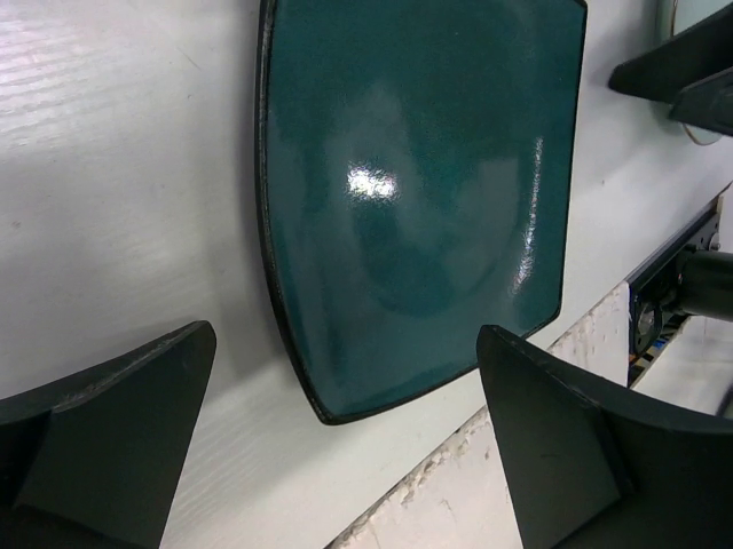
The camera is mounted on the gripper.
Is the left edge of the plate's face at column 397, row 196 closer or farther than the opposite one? Closer
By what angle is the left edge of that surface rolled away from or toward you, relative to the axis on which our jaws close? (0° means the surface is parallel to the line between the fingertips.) Toward by 38 degrees
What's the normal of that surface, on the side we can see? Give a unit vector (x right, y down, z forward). x=0.62, y=0.17, z=-0.76
